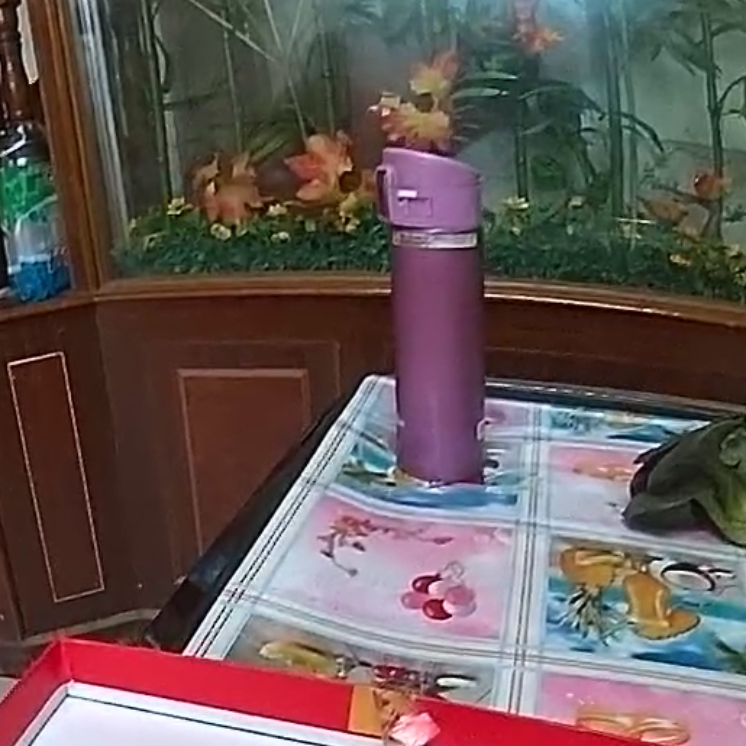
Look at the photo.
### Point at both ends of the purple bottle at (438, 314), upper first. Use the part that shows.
(423, 147) and (445, 483)

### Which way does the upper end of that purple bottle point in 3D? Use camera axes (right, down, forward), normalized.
x=-0.06, y=-0.96, z=-0.29

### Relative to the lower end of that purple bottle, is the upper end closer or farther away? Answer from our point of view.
Closer.

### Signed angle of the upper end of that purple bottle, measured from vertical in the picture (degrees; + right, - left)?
-4

